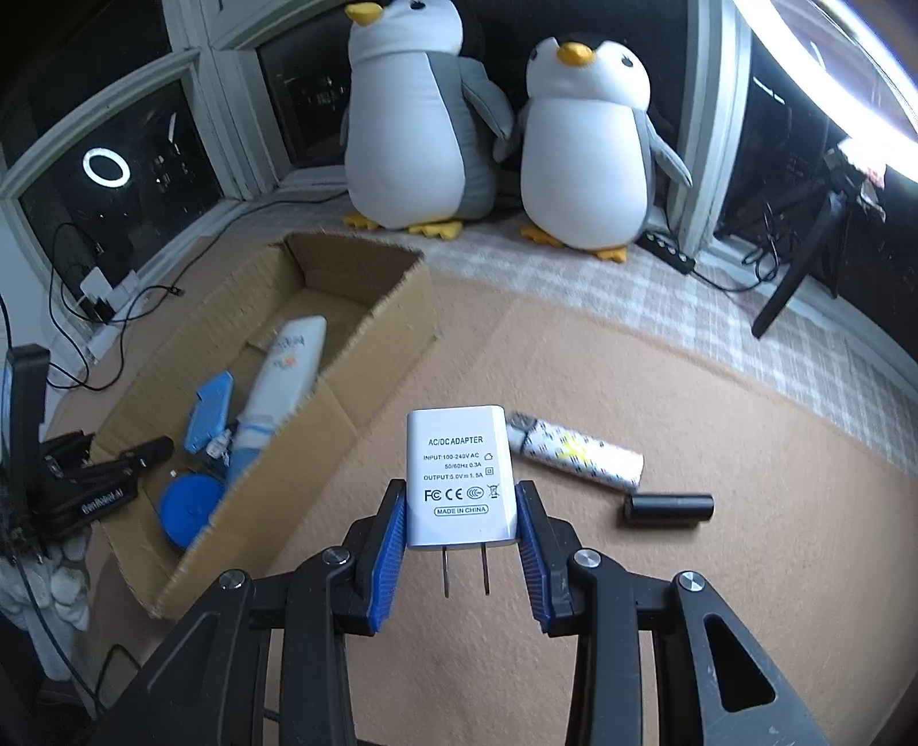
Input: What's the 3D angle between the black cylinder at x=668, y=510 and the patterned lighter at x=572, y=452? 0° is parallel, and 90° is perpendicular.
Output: 19 deg
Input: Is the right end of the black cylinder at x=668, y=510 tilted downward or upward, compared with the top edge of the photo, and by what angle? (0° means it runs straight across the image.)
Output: Up by 2 deg
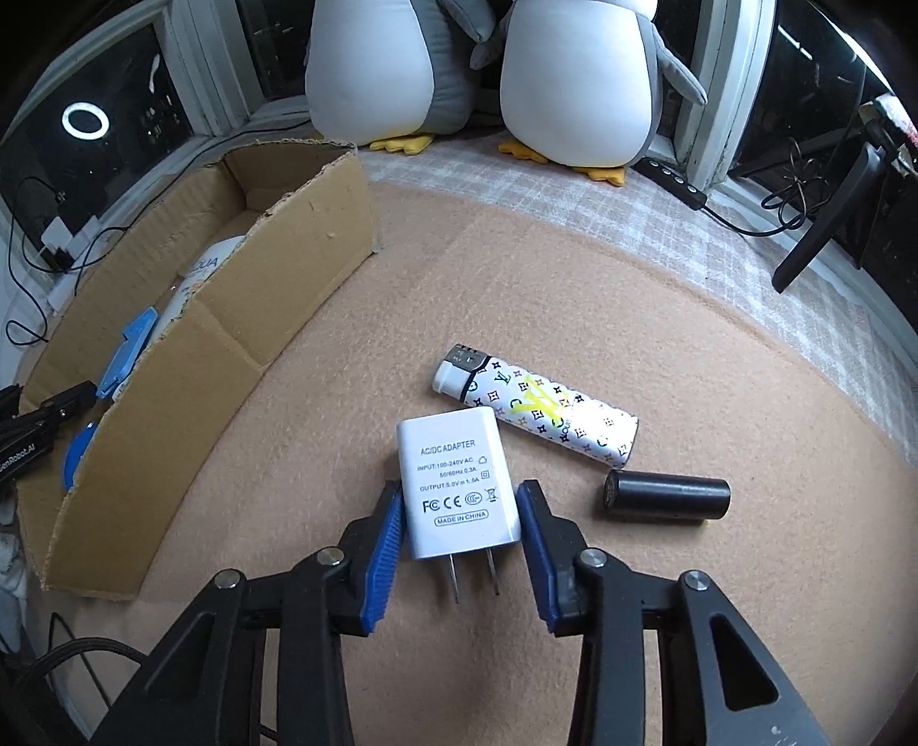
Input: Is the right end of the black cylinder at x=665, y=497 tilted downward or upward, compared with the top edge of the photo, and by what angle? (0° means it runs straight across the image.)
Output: Down by 6 deg
